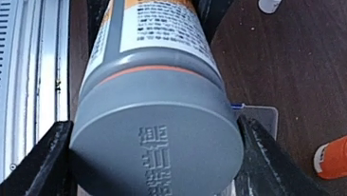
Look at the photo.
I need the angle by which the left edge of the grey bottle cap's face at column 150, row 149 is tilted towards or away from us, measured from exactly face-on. 5° towards.
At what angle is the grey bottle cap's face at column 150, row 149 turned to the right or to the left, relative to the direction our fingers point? 5° right.
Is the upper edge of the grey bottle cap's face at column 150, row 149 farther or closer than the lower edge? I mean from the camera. Closer.
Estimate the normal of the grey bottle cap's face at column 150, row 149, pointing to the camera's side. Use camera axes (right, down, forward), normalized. [0.14, 0.49, -0.86]
